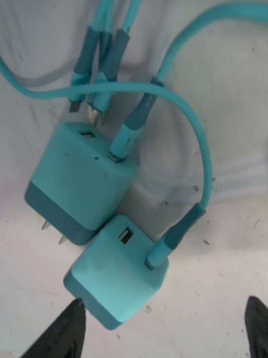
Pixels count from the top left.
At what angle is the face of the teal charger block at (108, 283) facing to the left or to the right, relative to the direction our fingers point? 14 deg to the left
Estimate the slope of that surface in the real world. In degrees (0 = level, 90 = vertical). 7 deg
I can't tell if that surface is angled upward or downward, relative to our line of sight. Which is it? downward
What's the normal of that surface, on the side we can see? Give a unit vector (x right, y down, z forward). (-0.35, 0.14, -0.93)
